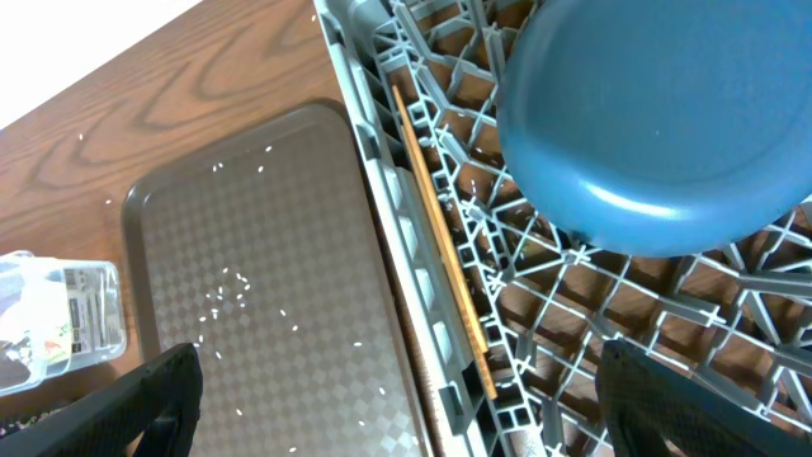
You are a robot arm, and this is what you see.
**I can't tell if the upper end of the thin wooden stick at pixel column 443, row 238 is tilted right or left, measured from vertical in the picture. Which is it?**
Left

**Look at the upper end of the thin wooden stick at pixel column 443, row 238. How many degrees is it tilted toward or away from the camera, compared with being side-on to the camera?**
Away by 9°

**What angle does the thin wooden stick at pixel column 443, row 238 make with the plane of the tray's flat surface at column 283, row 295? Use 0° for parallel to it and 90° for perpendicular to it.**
1°

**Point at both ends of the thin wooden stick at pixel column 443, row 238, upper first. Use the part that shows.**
column 392, row 86 and column 496, row 397

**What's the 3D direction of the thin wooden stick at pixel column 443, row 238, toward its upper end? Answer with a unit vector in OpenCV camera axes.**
[-0.30, -0.94, 0.18]

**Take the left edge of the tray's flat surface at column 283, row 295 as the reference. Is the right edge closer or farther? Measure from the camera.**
Closer

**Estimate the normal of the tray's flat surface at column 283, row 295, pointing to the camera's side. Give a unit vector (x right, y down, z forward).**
[-0.30, -0.07, -0.95]

